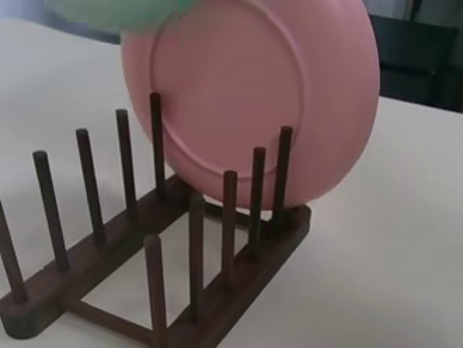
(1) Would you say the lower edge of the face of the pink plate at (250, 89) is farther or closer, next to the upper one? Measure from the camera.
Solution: Farther
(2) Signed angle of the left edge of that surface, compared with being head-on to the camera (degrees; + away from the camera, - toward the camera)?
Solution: 26
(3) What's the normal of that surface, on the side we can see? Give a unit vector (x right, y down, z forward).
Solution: [-0.45, 0.36, -0.81]
